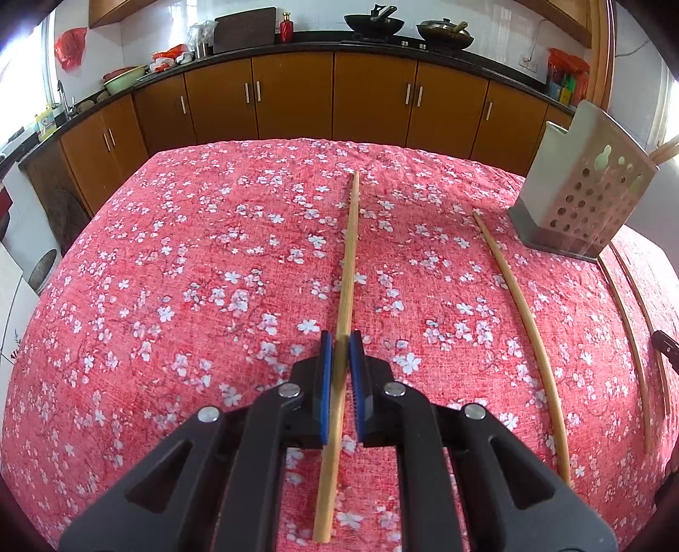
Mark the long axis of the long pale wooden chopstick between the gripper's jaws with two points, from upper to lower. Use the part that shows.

356,171 and 321,543

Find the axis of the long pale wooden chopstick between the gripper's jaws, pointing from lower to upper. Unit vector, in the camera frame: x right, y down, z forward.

(0.09, -0.78, 0.62)

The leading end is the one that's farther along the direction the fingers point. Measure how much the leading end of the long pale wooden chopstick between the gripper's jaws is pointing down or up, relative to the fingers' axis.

up by 36°

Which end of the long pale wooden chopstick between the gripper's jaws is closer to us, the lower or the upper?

the lower end

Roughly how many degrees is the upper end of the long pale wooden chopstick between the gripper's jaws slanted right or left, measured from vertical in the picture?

right by 5°

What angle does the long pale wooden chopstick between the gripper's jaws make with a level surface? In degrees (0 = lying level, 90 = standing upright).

0°

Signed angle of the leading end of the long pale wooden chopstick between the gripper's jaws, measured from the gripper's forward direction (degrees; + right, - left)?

7

